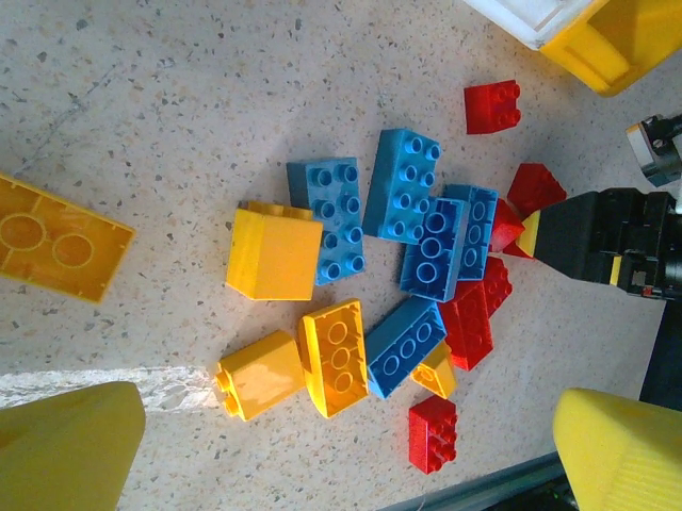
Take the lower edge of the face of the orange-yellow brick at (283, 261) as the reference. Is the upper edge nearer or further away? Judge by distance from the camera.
Nearer.
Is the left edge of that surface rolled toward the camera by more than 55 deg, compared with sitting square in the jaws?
No.
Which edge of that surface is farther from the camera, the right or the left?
Right.
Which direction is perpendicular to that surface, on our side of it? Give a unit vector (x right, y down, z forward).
(0.58, 0.17, -0.80)
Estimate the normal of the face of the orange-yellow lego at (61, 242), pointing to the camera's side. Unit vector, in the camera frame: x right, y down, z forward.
(0.56, 0.13, -0.82)
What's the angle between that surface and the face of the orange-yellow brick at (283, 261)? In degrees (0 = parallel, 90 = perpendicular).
3 deg.
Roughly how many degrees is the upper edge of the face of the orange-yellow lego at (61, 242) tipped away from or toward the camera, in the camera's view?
6 deg toward.
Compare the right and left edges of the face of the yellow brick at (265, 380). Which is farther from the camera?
Right.
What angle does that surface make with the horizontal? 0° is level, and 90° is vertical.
1 deg.
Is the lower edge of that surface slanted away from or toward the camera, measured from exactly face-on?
Away.
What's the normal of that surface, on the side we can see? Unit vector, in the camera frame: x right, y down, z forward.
(0.58, 0.18, -0.79)
